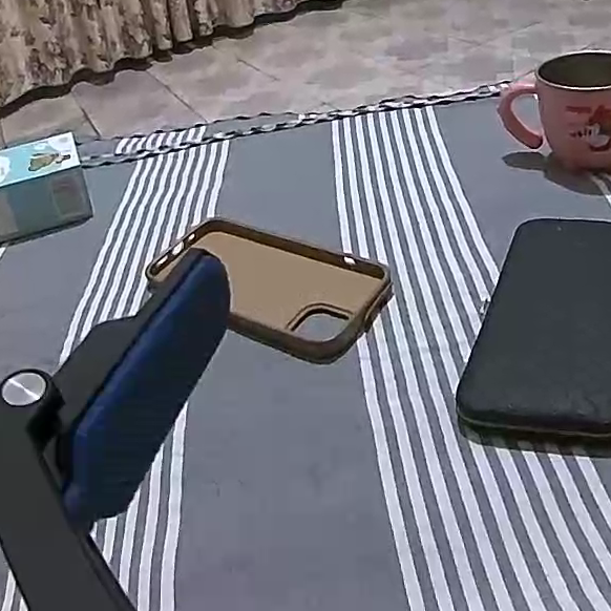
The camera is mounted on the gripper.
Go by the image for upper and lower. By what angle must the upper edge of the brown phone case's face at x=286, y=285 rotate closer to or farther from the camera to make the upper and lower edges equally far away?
Turn it closer to the camera by 52 degrees.
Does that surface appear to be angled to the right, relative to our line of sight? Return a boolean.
False
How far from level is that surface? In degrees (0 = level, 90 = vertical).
1 degree.
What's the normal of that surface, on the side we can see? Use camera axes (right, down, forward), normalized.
x=-0.18, y=-0.75, z=-0.63
